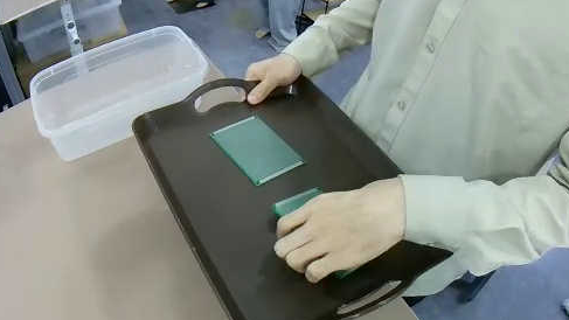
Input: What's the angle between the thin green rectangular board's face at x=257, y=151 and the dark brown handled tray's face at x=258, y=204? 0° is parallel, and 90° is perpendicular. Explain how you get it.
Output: Normal (right, down, forward): x=0.07, y=-0.68, z=-0.73
Other normal: x=0.05, y=-0.70, z=-0.72
Result: 2°
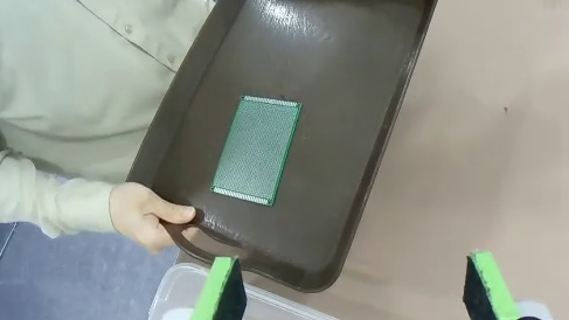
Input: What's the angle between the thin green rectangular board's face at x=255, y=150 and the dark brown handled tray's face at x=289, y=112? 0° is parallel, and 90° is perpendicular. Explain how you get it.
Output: Normal (right, down, forward): x=-0.36, y=-0.31, z=-0.88
Other normal: x=-0.36, y=-0.31, z=-0.88
Result: 0°
